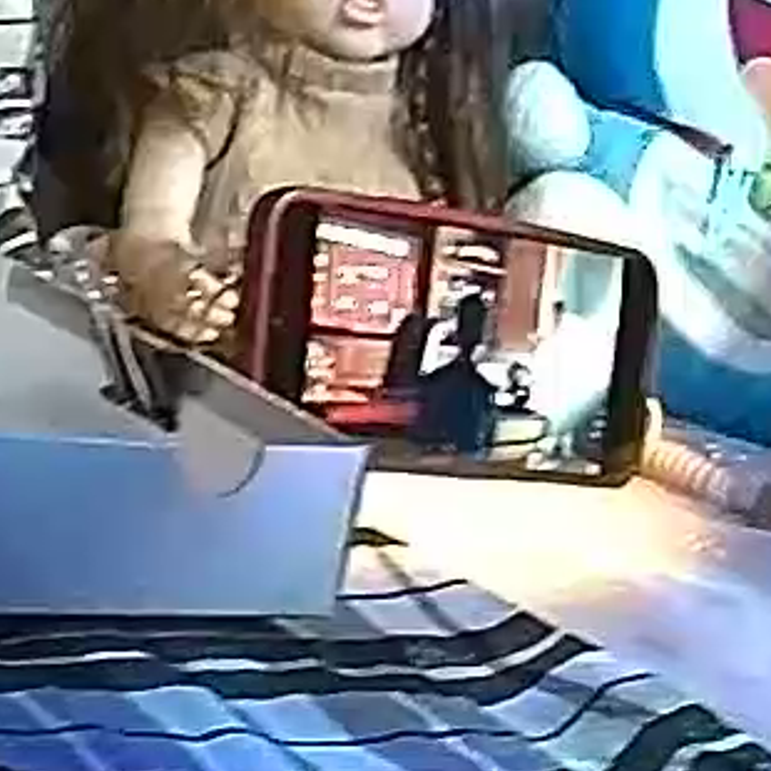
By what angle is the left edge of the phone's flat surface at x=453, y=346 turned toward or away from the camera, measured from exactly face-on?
Toward by 40 degrees.
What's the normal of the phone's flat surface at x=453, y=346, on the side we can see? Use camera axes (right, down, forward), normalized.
x=0.62, y=0.10, z=-0.78
